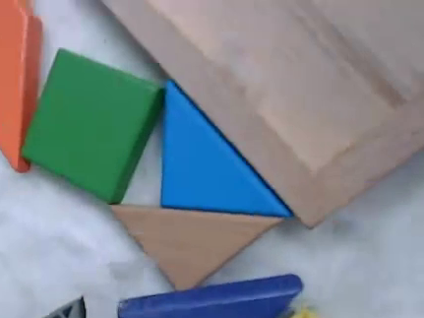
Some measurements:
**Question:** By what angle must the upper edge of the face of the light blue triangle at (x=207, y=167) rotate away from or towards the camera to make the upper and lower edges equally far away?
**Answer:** turn it towards the camera by 2°

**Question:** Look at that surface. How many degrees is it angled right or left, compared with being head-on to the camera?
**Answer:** left by 10°

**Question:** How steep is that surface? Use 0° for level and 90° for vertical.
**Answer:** 4°

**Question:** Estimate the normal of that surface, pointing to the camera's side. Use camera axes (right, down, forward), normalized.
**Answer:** (-0.16, -0.05, -0.99)

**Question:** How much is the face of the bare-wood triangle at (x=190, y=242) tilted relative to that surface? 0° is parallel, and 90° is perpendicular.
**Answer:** 7°

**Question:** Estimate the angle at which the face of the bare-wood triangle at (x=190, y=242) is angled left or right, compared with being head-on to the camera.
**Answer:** left by 16°

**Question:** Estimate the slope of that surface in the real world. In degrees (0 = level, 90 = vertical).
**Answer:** 5°

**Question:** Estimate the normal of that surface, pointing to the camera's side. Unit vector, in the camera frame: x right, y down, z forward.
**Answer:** (-0.22, 0.05, -0.97)

